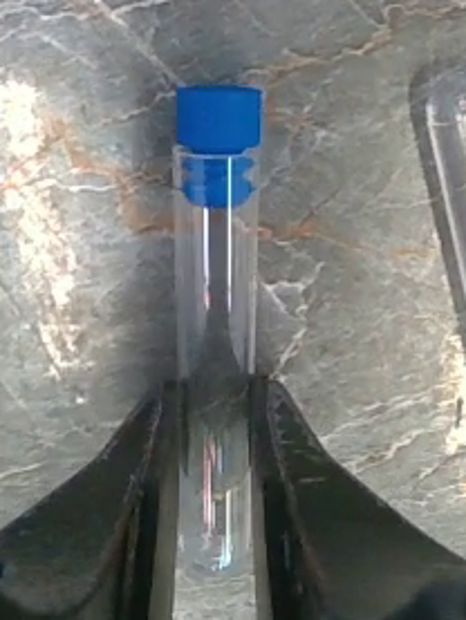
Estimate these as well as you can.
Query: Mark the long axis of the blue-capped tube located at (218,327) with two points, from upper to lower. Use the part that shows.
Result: (215,86) and (221,572)
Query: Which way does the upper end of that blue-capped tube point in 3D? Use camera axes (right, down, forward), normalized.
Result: [0.00, -0.92, -0.39]
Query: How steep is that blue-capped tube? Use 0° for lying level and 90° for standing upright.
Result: 3 degrees.
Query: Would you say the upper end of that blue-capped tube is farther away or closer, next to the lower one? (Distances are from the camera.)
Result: Closer.
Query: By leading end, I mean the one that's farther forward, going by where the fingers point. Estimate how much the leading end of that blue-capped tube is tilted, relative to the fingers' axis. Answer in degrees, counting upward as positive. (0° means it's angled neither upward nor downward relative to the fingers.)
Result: 62
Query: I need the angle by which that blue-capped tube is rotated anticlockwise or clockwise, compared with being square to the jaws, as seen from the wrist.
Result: 0 degrees.
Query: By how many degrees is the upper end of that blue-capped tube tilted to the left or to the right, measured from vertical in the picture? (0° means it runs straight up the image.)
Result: Left by 1 degree.
